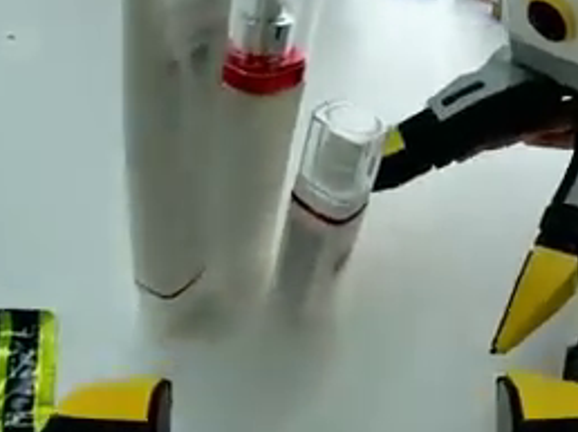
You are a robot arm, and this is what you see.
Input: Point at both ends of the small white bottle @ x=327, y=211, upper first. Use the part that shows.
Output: x=351, y=103 and x=303, y=318
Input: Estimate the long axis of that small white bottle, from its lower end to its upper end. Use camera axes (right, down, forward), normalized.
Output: [0.14, -0.81, -0.57]
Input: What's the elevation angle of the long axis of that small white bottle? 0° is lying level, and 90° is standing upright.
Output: 83 degrees
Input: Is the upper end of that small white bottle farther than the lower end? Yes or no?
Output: no
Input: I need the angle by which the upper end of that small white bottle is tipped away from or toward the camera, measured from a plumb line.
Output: away from the camera by 6 degrees
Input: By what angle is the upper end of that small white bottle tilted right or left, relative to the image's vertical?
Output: right by 13 degrees
